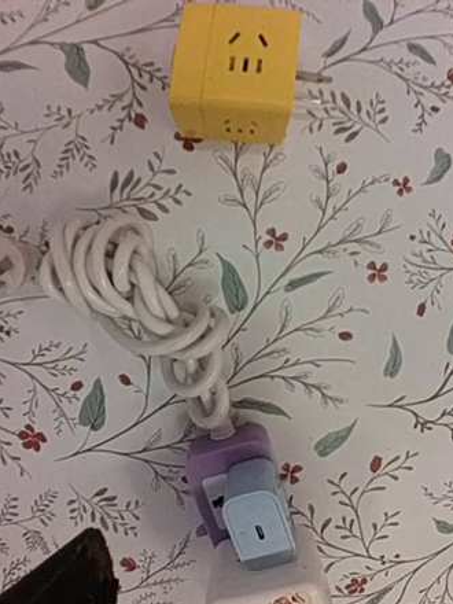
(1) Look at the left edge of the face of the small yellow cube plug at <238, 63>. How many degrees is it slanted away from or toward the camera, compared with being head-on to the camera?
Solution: 0 degrees
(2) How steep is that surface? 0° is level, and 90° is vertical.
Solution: 1 degree
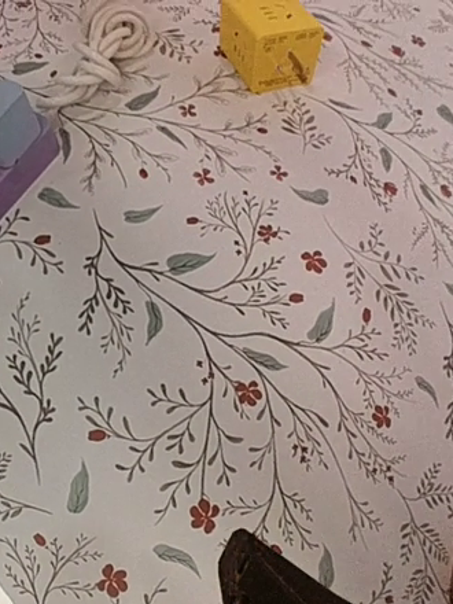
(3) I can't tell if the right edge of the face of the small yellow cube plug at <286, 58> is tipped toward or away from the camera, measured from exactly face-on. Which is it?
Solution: away from the camera
